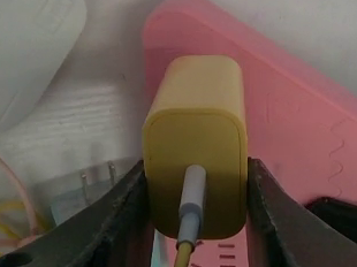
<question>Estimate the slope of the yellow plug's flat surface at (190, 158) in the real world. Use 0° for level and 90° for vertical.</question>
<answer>33 degrees</answer>
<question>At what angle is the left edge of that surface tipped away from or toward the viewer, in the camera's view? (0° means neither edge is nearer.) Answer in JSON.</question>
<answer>{"direction": "away", "degrees": 8}</answer>
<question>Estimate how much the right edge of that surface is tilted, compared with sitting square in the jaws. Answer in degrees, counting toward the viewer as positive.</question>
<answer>4</answer>
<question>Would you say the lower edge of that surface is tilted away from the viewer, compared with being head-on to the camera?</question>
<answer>yes</answer>
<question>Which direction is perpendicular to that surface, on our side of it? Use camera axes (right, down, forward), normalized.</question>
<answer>x=-0.15, y=0.41, z=-0.90</answer>
